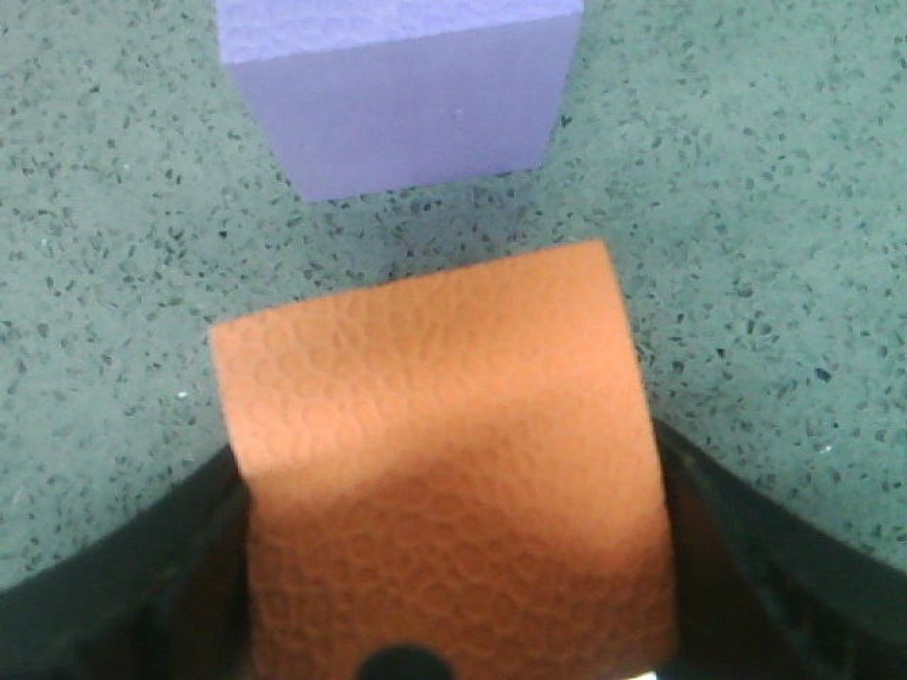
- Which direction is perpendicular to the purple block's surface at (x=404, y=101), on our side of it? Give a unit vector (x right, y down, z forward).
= [0.14, 0.97, -0.18]
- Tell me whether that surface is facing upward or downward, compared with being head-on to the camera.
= downward
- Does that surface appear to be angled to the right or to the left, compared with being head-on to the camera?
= to the right
